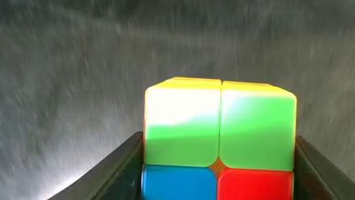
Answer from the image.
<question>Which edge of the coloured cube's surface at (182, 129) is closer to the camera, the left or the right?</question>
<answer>Right.</answer>
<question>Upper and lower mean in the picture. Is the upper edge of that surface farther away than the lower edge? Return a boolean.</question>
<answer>False</answer>
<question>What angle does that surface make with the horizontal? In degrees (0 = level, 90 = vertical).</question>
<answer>10 degrees.</answer>
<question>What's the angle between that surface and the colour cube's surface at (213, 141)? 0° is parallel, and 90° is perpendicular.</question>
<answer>1 degree.</answer>
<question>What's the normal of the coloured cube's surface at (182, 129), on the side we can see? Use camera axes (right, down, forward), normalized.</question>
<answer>[-0.19, 0.10, -0.98]</answer>
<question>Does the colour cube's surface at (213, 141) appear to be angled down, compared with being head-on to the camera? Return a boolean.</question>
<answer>True</answer>
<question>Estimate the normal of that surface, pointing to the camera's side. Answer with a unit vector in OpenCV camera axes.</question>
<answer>[-0.17, 0.09, -0.98]</answer>
